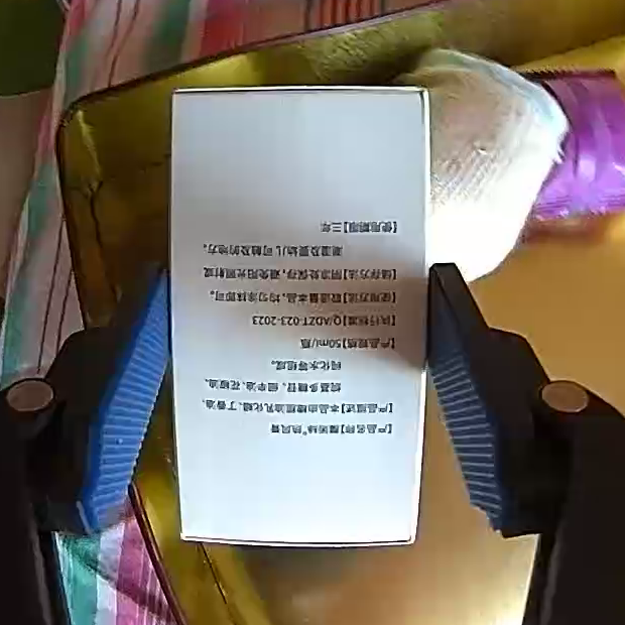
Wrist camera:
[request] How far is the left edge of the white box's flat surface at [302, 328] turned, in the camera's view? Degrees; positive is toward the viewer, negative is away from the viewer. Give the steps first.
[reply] Normal (right, down, forward): x=0.06, y=0.07, z=-1.00
Result: 3
